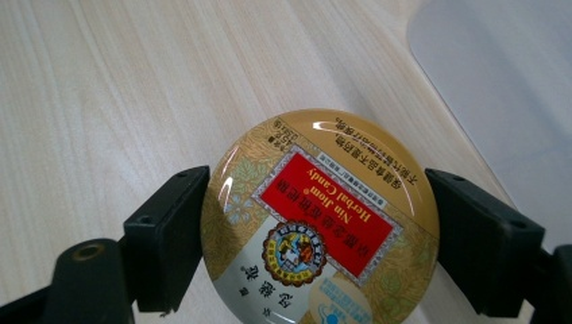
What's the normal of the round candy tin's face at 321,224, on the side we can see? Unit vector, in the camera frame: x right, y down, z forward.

(-0.03, -0.13, -0.99)

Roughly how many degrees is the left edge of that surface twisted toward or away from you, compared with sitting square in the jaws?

2° away from me

